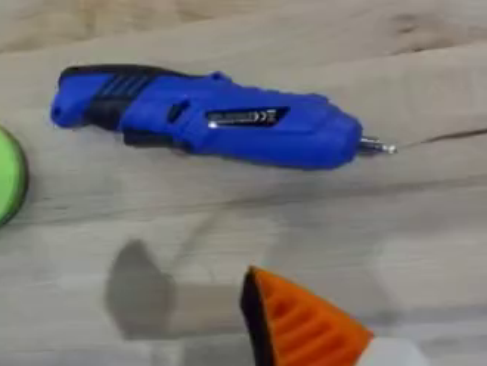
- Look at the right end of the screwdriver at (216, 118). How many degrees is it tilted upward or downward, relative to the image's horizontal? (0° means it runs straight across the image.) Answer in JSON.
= {"direction": "down", "degrees": 11}
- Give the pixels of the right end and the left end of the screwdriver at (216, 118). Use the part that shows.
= (394, 152) and (54, 86)
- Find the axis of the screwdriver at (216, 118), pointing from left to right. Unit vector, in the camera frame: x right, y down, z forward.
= [0.97, 0.24, -0.01]
